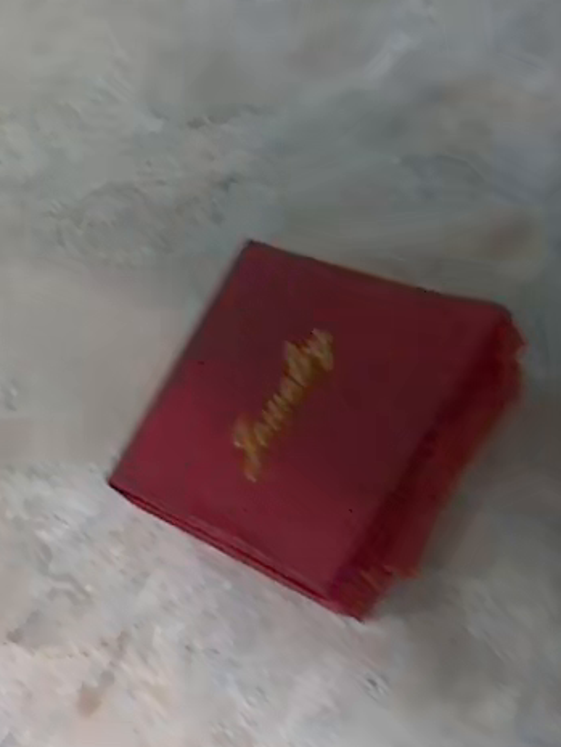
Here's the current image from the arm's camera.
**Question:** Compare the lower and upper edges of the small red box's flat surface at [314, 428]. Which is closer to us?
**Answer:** the lower edge

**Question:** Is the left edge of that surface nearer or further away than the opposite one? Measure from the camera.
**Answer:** further away

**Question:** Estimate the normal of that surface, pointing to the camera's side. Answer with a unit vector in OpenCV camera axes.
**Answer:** [-0.37, -0.42, -0.83]

